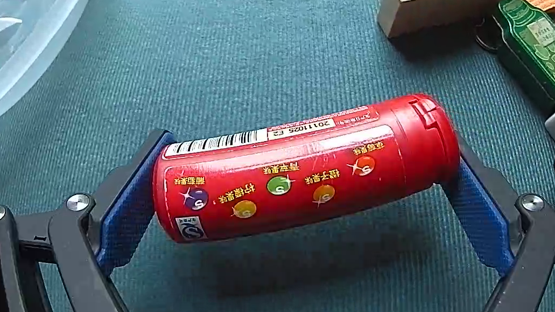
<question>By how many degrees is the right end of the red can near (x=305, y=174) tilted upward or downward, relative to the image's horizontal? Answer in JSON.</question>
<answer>{"direction": "up", "degrees": 14}</answer>
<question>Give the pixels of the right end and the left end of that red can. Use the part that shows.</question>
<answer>(x=452, y=127) and (x=153, y=202)</answer>
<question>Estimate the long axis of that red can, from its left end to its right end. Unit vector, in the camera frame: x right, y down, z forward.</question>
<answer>(0.97, -0.23, -0.01)</answer>
